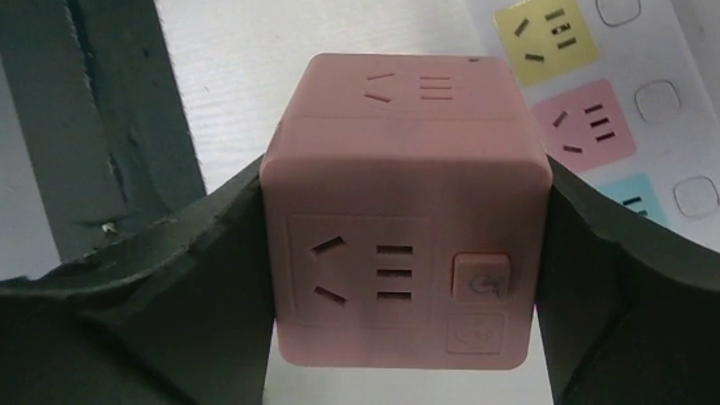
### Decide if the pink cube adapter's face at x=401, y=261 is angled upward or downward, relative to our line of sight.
down

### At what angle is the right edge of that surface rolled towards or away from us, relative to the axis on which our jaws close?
1° towards

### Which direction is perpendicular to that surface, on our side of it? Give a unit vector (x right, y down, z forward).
x=-0.10, y=0.56, z=-0.82

